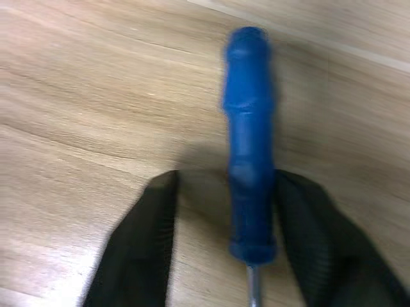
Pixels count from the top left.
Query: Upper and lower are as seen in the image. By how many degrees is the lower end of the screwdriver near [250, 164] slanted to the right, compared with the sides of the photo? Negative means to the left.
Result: 2
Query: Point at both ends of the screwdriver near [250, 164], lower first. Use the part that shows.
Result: [254, 306] and [246, 27]
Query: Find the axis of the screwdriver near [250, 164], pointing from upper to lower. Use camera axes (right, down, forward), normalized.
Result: [0.03, 1.00, -0.01]
